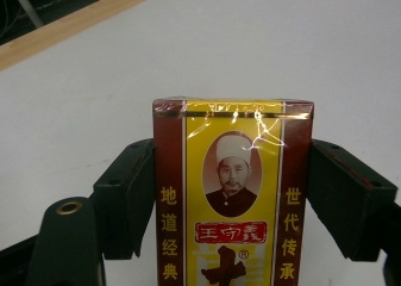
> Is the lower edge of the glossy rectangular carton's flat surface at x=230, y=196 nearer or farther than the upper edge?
farther
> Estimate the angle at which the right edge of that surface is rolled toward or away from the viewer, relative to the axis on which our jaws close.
0 degrees
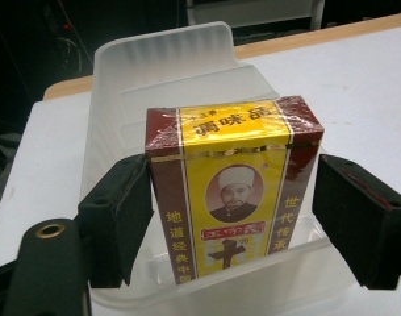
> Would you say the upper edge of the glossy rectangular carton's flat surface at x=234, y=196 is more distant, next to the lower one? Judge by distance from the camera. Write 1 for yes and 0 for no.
0
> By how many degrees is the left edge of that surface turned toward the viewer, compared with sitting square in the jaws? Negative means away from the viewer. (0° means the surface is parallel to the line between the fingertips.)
6
